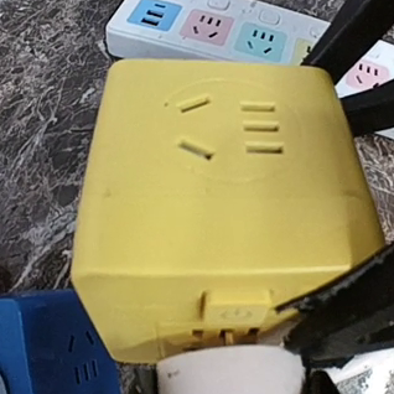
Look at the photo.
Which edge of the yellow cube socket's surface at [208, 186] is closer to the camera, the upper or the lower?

Lower.

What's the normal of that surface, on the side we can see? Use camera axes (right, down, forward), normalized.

(0.04, -0.58, -0.81)

